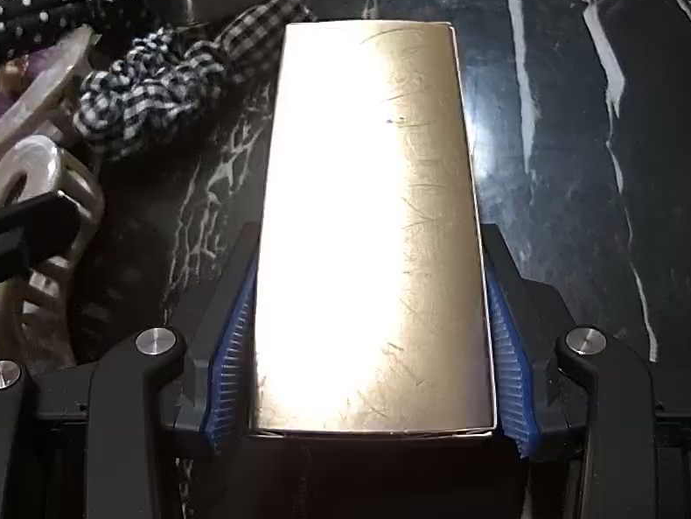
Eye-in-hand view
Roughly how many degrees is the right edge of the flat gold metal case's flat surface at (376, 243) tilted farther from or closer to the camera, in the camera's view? 0 degrees
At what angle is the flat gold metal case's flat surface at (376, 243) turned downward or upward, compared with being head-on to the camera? 22 degrees upward
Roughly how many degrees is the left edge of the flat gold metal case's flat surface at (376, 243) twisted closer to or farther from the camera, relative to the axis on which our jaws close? 0 degrees
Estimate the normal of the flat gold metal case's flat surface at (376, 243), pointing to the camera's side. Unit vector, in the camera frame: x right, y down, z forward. x=-0.05, y=-0.35, z=-0.94
